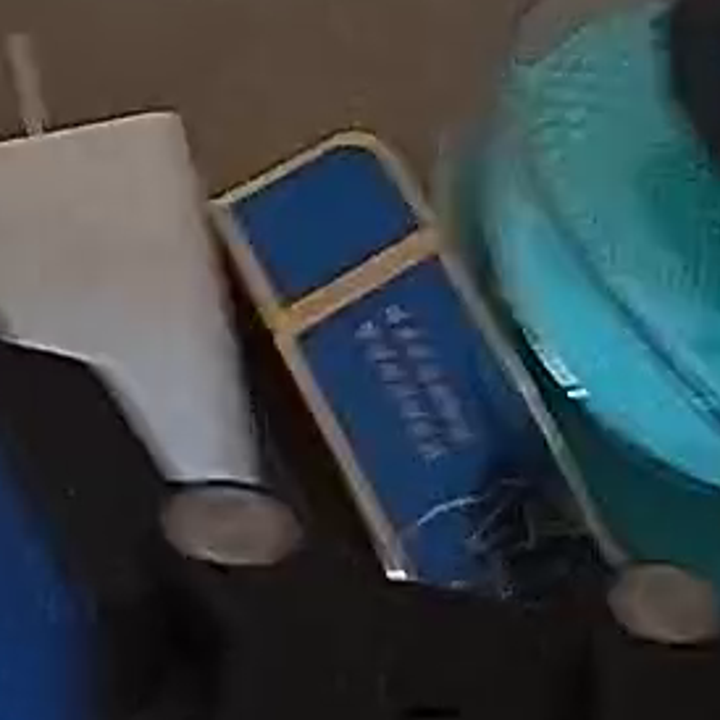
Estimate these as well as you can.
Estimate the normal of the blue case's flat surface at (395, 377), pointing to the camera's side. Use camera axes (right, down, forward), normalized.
x=0.22, y=-0.31, z=-0.92

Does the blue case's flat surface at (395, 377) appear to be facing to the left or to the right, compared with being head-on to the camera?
right

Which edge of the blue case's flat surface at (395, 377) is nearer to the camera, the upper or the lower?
lower

